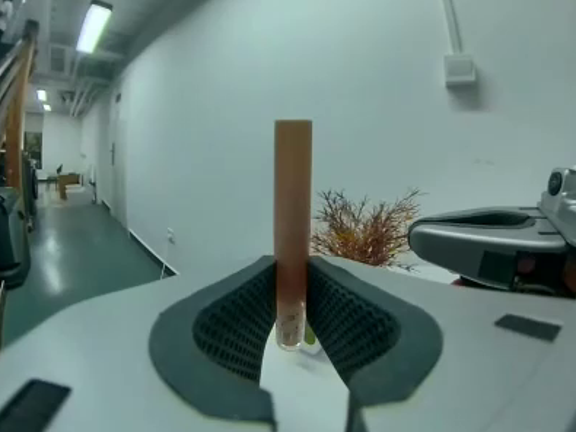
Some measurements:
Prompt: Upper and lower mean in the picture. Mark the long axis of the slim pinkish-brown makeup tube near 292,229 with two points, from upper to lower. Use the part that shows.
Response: 294,120 and 288,349

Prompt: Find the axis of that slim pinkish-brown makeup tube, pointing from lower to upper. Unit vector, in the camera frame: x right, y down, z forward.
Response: x=0.02, y=-0.93, z=-0.38

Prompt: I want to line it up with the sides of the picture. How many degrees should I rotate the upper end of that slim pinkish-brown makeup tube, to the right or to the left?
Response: Turn it left by 1 deg

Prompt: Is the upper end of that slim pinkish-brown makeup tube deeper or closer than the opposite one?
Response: Closer

